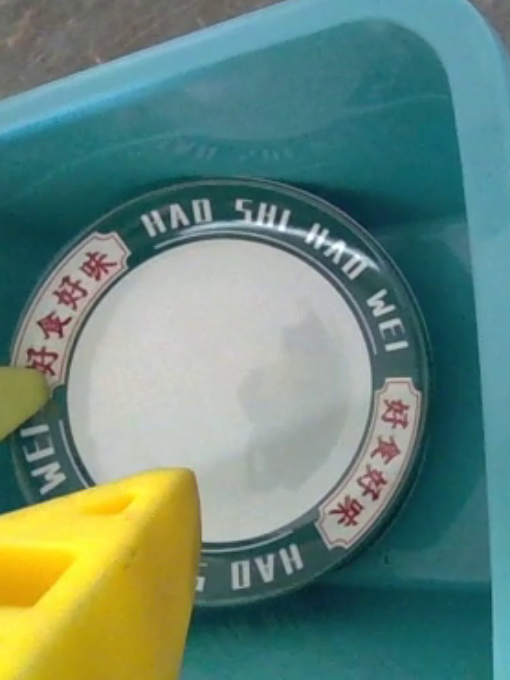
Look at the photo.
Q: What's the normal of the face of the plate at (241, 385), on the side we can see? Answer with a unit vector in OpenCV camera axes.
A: (-0.35, 0.03, -0.94)
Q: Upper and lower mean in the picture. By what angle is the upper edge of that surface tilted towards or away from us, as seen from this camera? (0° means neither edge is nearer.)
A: 5° towards
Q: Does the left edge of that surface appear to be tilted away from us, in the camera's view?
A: yes
